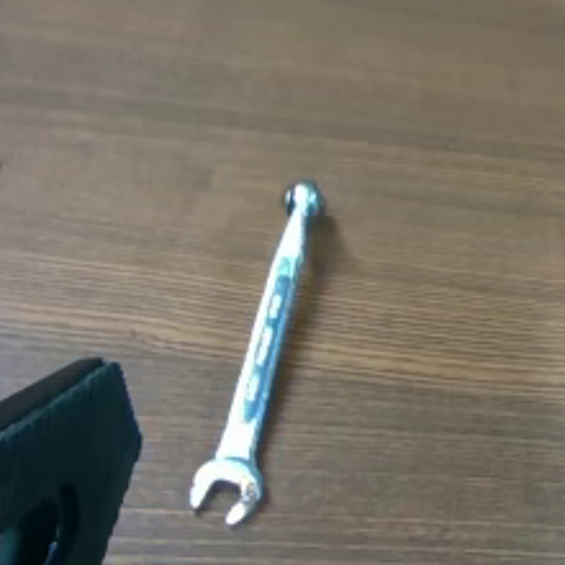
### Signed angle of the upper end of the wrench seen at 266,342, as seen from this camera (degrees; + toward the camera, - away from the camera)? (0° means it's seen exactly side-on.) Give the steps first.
Ends: upper 309,180; lower 218,523
Axis, lower to upper (right, down, forward): x=0.18, y=-0.76, z=0.62
Result: -36

